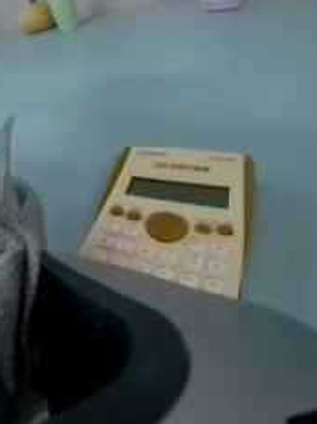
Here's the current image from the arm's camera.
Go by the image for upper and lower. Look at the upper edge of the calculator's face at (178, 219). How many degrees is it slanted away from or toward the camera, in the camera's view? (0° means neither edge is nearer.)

Away from the camera by 36°

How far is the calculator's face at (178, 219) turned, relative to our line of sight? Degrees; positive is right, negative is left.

-1

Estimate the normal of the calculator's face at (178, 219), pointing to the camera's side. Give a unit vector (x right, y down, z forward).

x=-0.07, y=-0.61, z=-0.79

